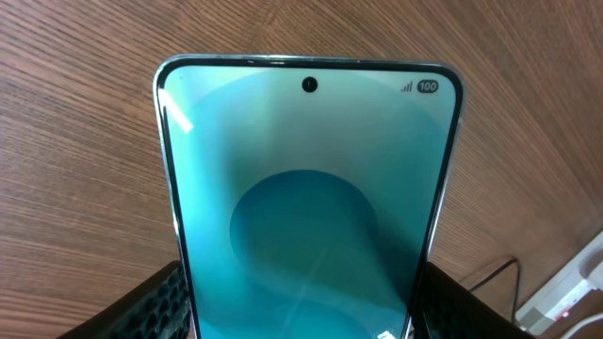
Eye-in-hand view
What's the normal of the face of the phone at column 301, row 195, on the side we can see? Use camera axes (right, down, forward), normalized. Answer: (-0.01, 0.35, -0.94)
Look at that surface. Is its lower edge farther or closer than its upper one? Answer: farther
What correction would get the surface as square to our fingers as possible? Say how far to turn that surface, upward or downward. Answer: turn it downward by 6 degrees
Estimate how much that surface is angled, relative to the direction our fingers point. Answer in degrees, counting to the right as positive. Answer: 0
